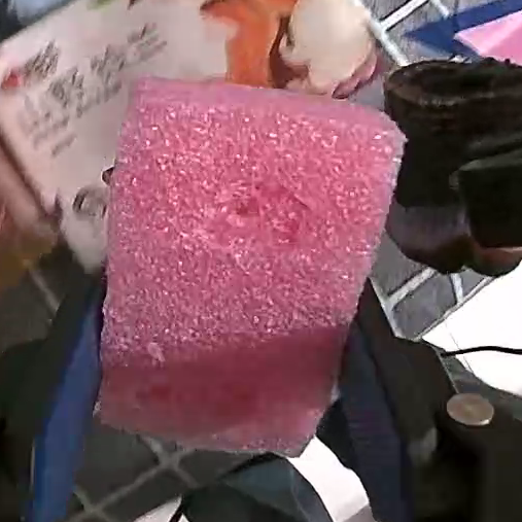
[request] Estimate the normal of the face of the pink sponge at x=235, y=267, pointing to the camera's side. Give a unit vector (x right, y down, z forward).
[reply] x=-0.02, y=0.44, z=-0.90
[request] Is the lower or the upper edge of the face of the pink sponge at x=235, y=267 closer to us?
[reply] The upper edge.
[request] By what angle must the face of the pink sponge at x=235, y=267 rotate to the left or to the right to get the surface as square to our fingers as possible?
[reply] Turn it 6° to the right.
